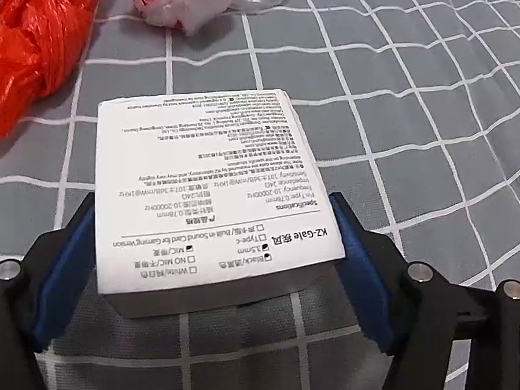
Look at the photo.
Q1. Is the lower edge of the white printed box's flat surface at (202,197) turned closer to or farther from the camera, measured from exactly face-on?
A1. Closer.

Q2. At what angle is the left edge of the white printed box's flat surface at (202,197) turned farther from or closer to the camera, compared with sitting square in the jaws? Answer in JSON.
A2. {"direction": "closer", "degrees": 5}

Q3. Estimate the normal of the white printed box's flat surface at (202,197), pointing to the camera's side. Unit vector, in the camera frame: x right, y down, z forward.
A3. x=0.18, y=-0.48, z=-0.86

